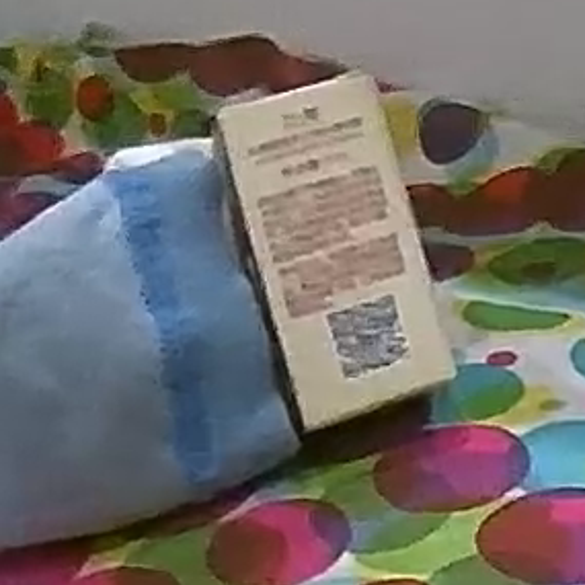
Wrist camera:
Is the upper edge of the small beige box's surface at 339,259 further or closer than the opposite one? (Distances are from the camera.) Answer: Further
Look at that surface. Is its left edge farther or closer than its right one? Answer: Closer
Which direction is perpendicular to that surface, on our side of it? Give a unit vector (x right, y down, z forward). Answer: [0.15, -0.18, -0.97]
